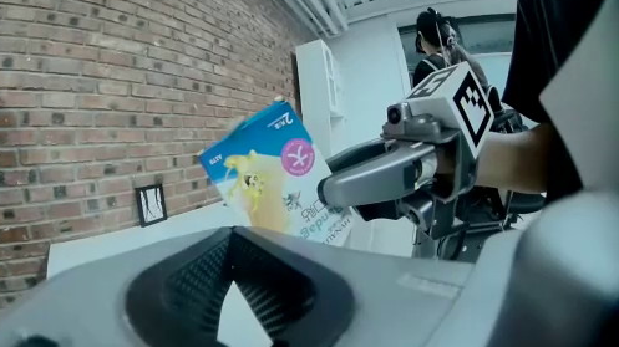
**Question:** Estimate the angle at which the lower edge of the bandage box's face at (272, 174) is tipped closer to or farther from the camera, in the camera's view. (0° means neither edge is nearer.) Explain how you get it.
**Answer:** Normal (right, down, forward): [0.52, 0.02, -0.86]
Result: farther by 2 degrees

